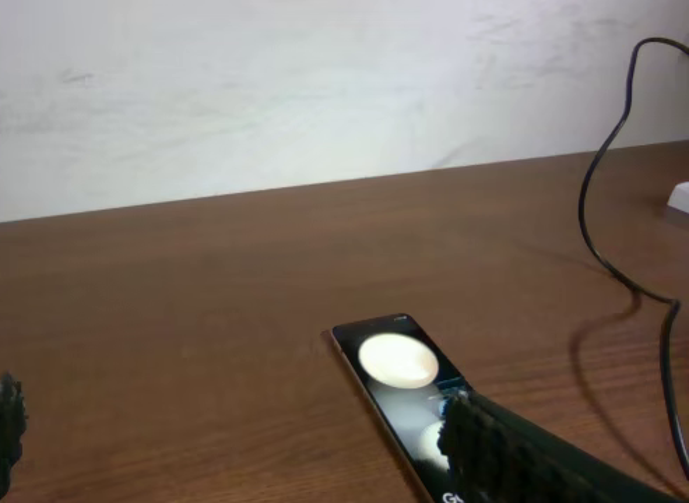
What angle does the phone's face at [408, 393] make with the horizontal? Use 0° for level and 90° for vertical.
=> 2 deg.
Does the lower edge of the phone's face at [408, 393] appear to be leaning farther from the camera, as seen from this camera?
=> No.
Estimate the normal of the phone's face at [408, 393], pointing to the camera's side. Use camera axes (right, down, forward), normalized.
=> (0.07, -0.85, -0.52)
